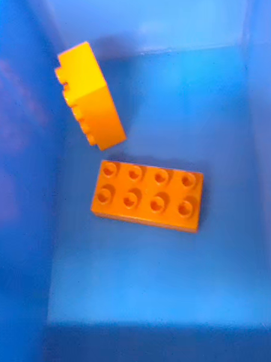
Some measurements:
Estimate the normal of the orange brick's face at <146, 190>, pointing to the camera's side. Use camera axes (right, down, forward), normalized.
(-0.13, -0.28, -0.95)
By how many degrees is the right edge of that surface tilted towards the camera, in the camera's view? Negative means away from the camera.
6
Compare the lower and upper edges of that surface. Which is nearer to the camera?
The lower edge
